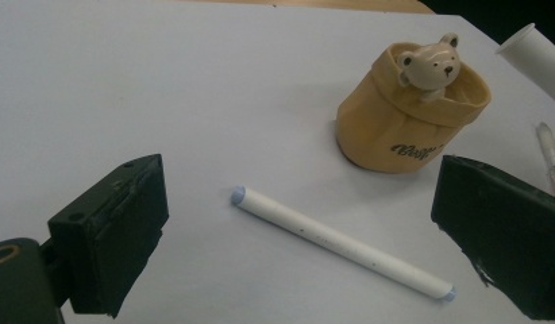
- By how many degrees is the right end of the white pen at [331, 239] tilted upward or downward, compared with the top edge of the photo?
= 25 degrees downward
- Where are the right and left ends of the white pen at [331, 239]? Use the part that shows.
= [454, 298] and [232, 193]
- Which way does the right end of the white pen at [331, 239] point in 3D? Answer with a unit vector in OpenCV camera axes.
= [0.90, 0.43, 0.01]
